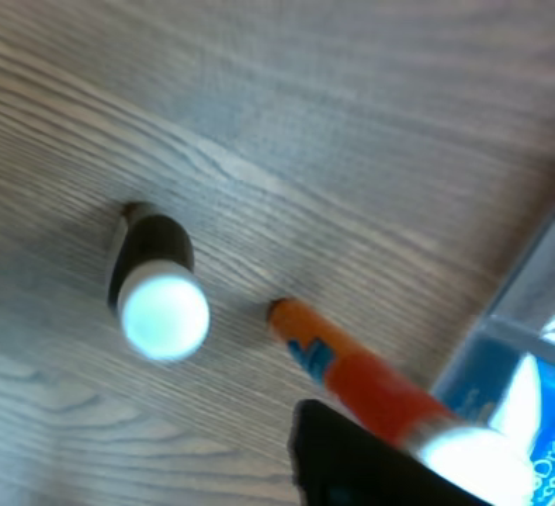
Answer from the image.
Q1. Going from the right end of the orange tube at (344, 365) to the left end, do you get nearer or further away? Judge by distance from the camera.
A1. Further away.

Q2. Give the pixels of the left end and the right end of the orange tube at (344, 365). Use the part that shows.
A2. (272, 303) and (430, 440)

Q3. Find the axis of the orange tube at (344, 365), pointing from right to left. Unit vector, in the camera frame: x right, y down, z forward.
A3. x=-0.36, y=-0.22, z=0.91

